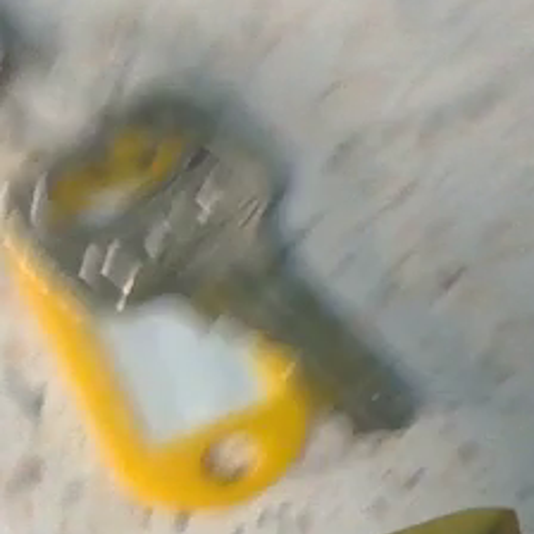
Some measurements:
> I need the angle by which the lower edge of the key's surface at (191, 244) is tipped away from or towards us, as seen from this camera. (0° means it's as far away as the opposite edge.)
8° away.
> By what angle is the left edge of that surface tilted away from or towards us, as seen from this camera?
0°.
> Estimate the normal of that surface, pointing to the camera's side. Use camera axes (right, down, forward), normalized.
[0.07, 0.15, -0.99]
